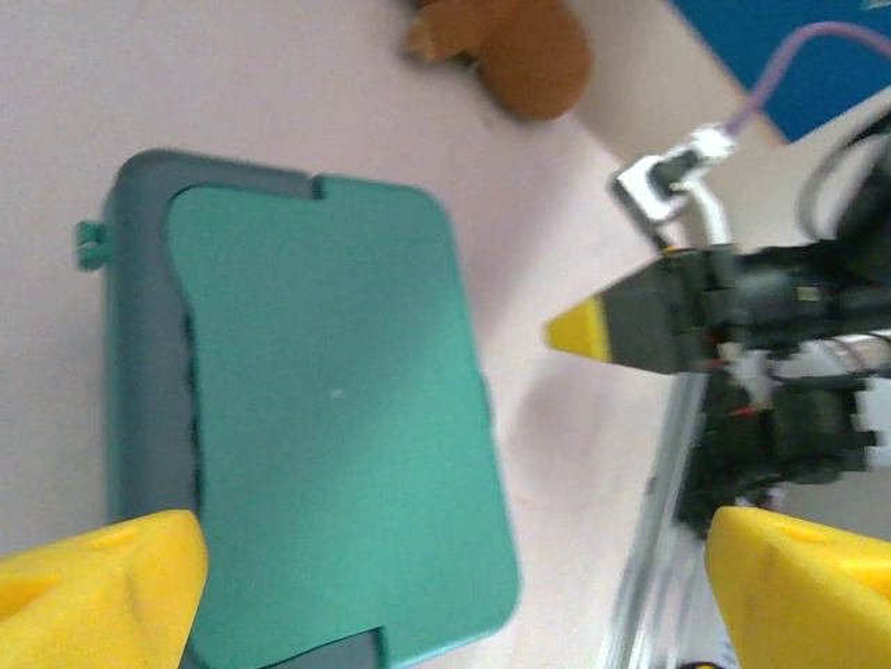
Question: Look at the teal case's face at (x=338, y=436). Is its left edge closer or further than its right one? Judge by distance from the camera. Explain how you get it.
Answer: Normal (right, down, forward): [0.52, -0.32, -0.79]
Result: Closer

